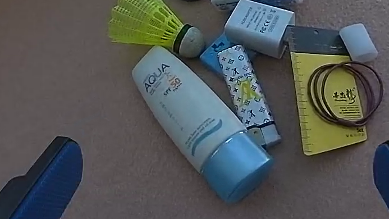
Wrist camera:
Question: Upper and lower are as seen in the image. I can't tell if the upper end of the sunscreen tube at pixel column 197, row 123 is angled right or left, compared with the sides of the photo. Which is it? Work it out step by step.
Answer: Ends: upper column 146, row 52; lower column 252, row 191
Result: left

